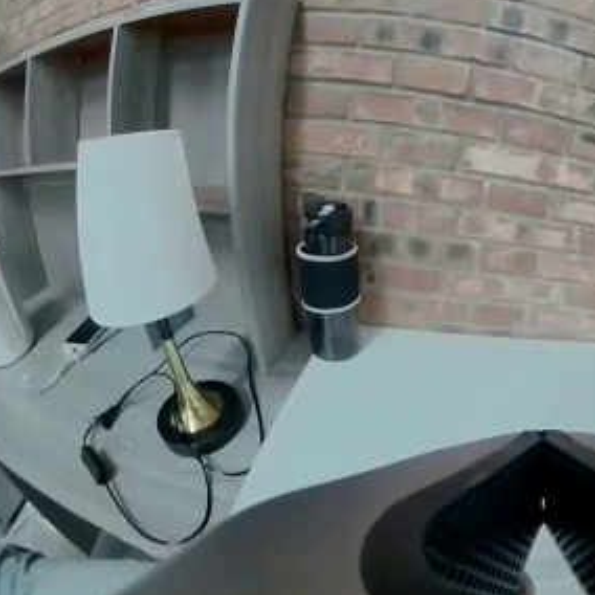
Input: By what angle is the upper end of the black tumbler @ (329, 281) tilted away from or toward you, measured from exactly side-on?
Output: toward me by 25°
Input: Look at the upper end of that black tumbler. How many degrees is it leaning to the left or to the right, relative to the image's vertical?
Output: to the left by 2°
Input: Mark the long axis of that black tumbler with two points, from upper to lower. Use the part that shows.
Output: (328, 202) and (335, 360)
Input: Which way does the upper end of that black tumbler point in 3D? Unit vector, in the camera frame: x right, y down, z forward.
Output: x=-0.09, y=-0.89, z=-0.44
